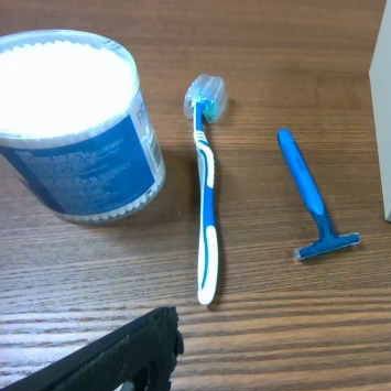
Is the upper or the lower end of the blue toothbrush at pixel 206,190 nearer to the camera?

lower

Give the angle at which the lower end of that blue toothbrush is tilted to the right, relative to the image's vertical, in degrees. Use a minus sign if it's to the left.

2

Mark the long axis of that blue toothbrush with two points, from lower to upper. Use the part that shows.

210,304 and 201,74

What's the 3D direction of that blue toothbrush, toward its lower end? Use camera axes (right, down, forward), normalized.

[0.01, 0.81, -0.58]

